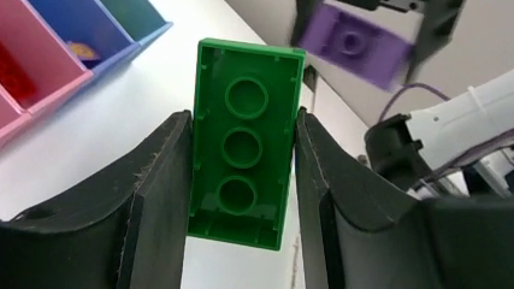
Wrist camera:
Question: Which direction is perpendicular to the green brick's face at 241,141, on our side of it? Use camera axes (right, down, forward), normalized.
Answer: (-0.13, 0.35, -0.93)

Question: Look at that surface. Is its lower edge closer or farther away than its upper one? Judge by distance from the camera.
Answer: Farther away

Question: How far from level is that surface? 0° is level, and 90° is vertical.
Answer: 78 degrees

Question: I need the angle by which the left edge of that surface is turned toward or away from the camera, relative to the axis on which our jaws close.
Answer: 7 degrees away

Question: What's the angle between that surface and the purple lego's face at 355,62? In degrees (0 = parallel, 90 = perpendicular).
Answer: 14 degrees

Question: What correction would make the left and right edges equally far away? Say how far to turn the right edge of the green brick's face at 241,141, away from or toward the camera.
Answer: Turn it 10 degrees away from the camera

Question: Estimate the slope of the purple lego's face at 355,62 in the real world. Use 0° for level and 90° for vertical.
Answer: 84 degrees

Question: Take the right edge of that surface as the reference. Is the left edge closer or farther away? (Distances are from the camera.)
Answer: Farther away

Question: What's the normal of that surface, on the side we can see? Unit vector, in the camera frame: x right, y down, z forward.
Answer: (-0.34, 0.24, -0.91)

